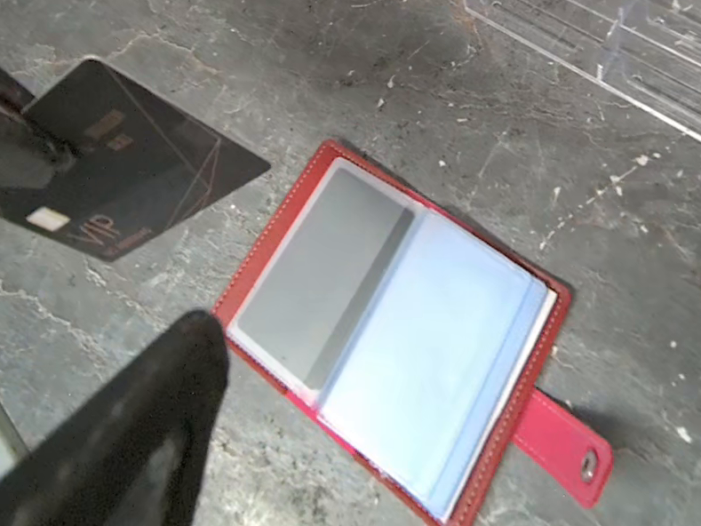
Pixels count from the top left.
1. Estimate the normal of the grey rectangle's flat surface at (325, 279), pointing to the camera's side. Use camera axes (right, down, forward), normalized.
x=-0.38, y=-0.21, z=-0.90
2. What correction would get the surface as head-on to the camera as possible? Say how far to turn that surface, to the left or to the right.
Turn it 25° right.
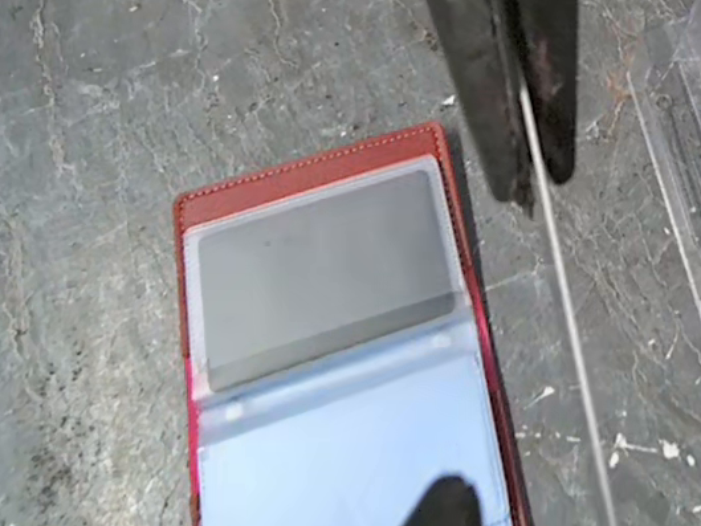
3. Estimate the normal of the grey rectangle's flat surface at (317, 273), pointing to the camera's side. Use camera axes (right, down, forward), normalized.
x=-0.25, y=-0.28, z=-0.93
